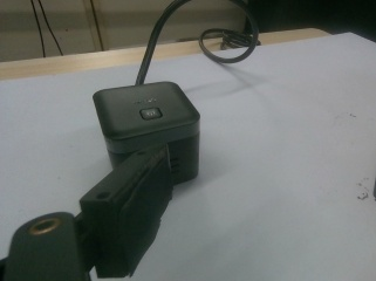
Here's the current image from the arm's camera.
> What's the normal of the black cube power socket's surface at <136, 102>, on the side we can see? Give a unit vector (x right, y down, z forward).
x=-0.03, y=-0.74, z=-0.67
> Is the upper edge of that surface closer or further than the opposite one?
Further
